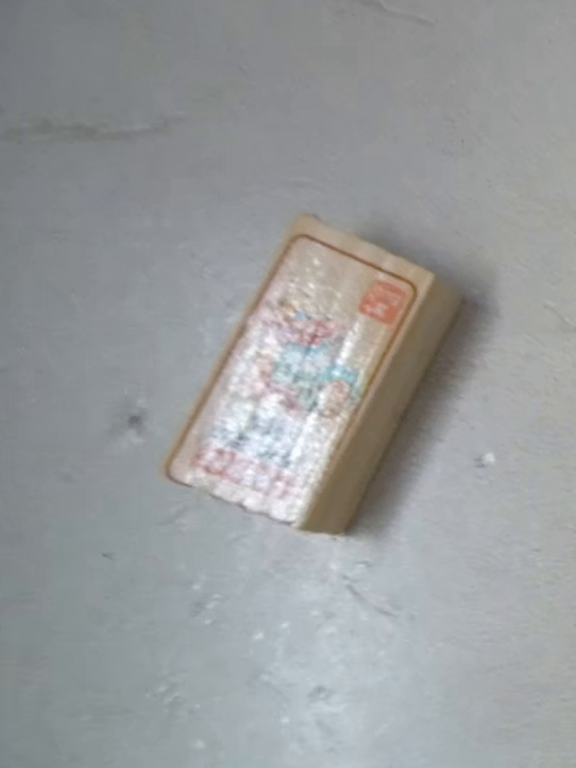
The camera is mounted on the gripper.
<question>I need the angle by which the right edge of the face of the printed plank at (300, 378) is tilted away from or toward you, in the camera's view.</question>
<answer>Toward by 30 degrees.</answer>
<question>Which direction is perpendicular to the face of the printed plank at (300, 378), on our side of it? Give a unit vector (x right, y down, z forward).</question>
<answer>[-0.50, -0.22, -0.84]</answer>
